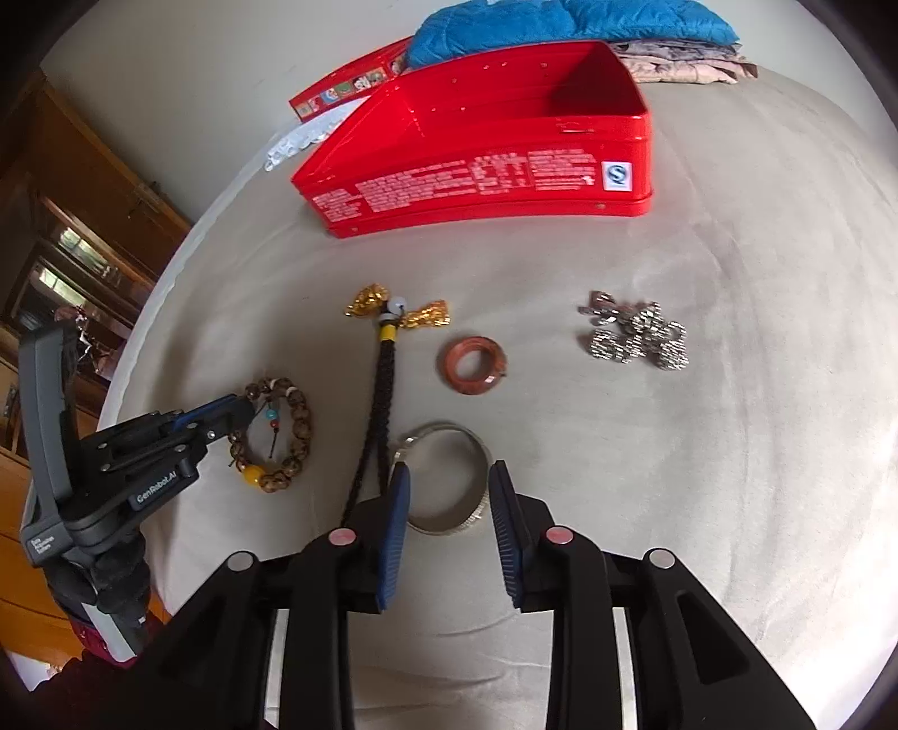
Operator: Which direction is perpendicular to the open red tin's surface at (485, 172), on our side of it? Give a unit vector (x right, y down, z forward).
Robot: x=-0.25, y=0.88, z=-0.39
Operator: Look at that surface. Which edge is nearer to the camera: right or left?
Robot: the right edge
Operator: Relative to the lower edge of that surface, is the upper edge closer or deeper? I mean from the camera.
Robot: closer
